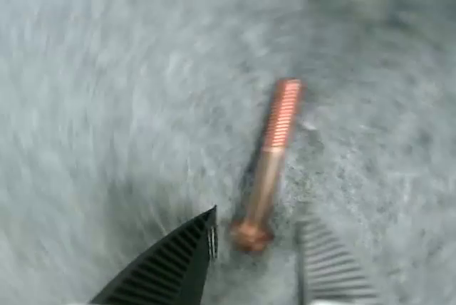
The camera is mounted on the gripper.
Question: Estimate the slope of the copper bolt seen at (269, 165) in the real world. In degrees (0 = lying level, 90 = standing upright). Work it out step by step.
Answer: Ends: lower (248, 251); upper (290, 78)
Axis, upper to lower (right, down, forward): x=-0.19, y=0.95, z=0.25
Up: x=-0.29, y=0.24, z=-0.93
Result: 3°

